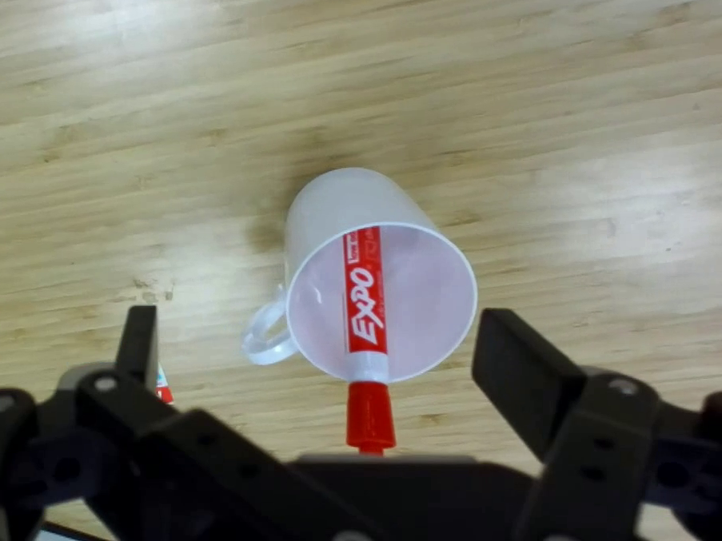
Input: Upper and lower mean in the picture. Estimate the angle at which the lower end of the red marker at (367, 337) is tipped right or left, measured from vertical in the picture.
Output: 3° right
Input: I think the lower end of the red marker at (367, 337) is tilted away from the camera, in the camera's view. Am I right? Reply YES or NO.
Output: NO
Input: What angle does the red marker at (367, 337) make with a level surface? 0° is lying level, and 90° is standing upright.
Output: 44°
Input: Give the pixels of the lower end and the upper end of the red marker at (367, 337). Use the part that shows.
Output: (372, 453) and (362, 227)
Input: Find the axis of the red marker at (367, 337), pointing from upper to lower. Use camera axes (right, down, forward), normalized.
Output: (0.04, 0.96, -0.29)
